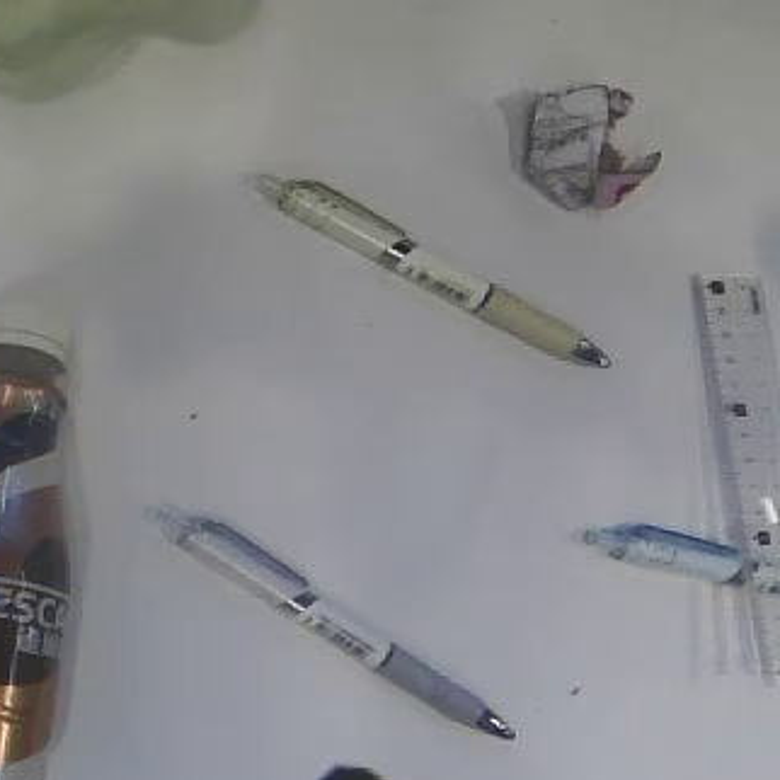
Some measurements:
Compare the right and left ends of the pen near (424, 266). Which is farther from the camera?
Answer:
The right end.
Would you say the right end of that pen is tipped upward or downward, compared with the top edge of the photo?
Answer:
Downward.
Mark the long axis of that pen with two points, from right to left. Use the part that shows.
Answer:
(606, 368) and (253, 169)
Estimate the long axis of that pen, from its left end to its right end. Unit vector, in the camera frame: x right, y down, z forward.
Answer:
(0.83, 0.50, 0.24)
